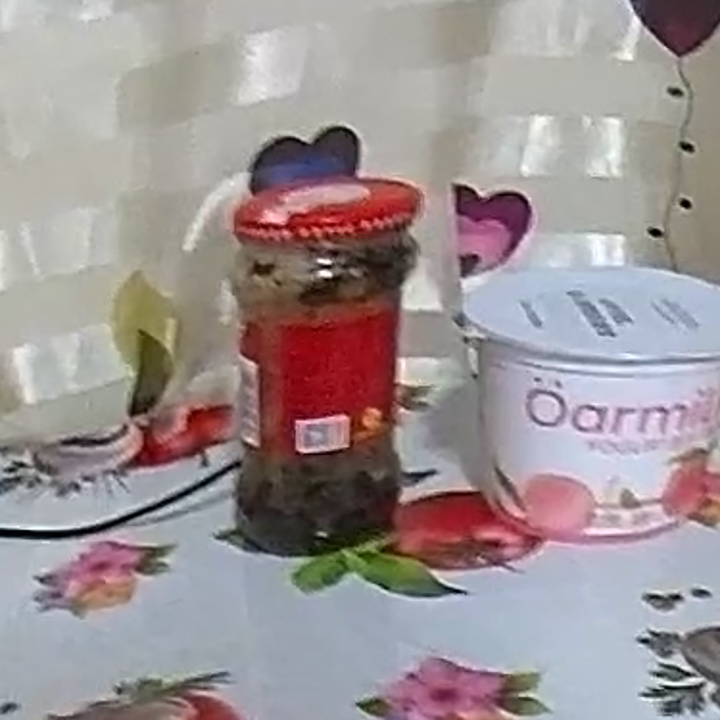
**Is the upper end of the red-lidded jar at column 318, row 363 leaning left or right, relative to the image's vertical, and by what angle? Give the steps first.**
Ends: upper column 323, row 179; lower column 324, row 550
Result: 0°

